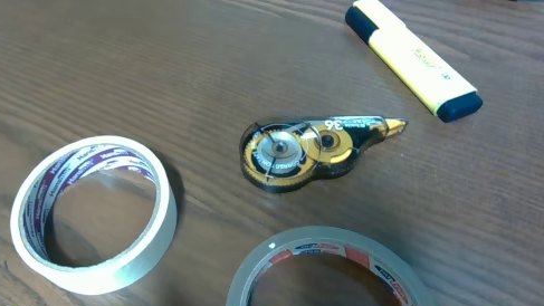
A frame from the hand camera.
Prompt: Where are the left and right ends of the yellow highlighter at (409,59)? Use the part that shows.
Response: (352,5) and (469,115)

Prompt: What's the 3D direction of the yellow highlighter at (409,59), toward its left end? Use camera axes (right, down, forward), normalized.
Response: (-0.44, -0.73, 0.52)

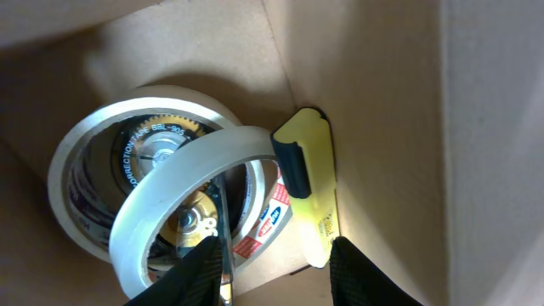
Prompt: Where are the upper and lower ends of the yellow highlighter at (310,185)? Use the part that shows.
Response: (297,109) and (324,267)

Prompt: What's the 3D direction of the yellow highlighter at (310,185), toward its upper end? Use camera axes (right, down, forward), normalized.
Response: (-0.21, -0.80, -0.56)

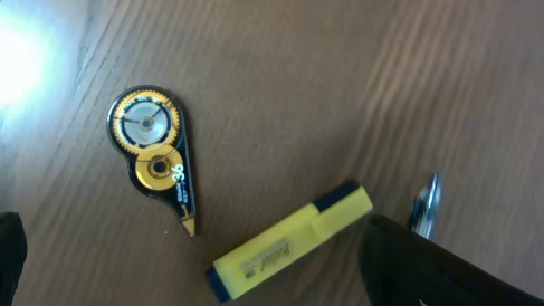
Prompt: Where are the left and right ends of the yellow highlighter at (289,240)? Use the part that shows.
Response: (213,290) and (364,190)

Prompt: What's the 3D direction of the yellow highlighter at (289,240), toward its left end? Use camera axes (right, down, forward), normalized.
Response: (-0.82, 0.54, -0.19)

